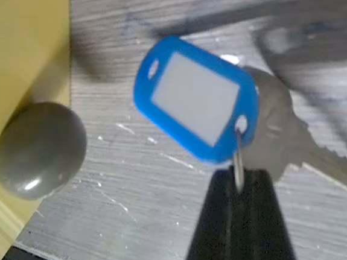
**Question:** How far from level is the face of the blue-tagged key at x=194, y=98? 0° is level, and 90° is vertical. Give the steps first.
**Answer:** Normal (right, down, forward): x=-0.55, y=0.00, z=-0.83
Up: x=-0.49, y=0.77, z=-0.41
Result: 52°.

